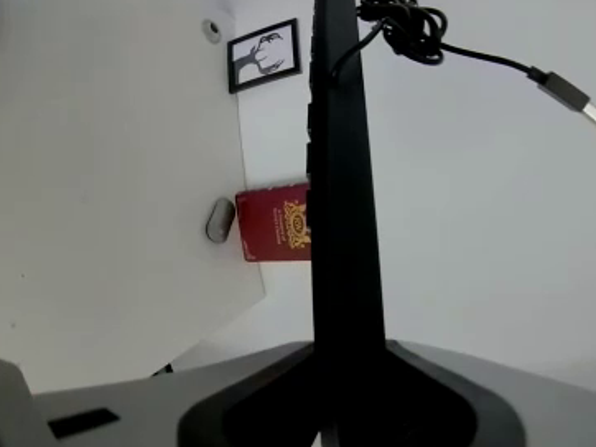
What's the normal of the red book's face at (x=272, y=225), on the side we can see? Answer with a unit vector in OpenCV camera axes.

[-0.47, 0.14, -0.87]

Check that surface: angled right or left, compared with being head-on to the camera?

left

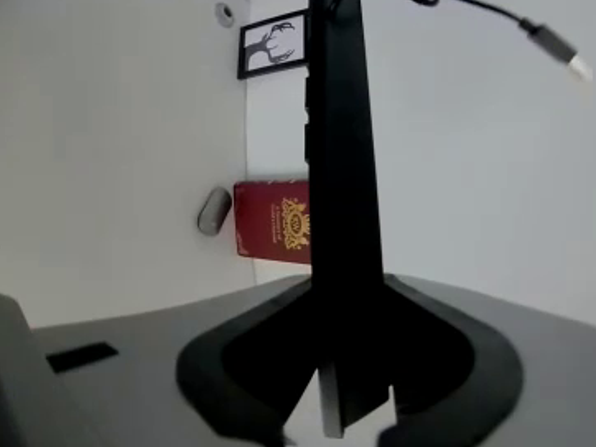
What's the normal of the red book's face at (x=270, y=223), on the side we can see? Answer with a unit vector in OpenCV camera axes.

[-0.51, 0.17, -0.84]

